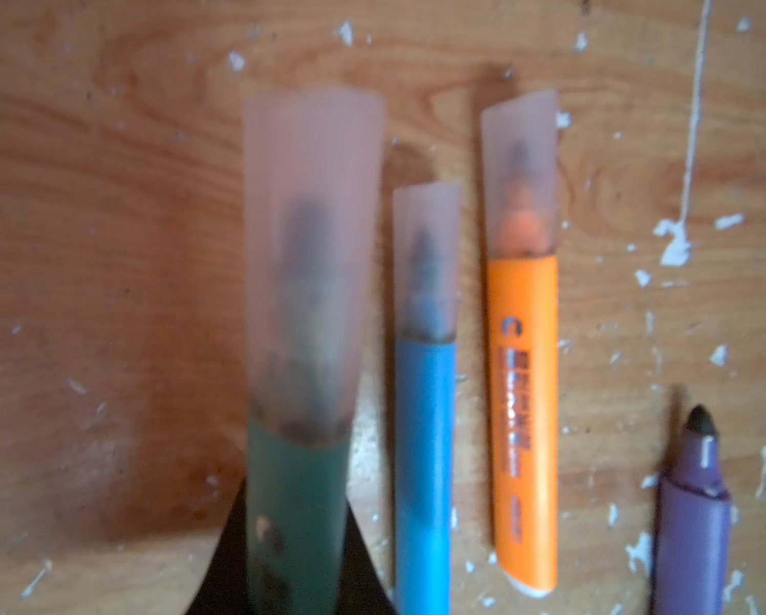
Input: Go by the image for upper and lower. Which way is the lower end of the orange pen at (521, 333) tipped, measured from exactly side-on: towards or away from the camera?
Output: Away.
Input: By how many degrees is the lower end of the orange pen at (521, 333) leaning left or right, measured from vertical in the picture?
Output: 0°.
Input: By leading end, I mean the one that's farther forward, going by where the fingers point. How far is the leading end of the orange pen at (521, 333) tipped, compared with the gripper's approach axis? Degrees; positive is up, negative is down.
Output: 74
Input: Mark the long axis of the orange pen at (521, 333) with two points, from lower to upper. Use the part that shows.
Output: (523, 594) and (520, 97)
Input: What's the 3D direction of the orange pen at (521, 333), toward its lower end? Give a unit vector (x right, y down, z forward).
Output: (0.07, 0.97, 0.24)
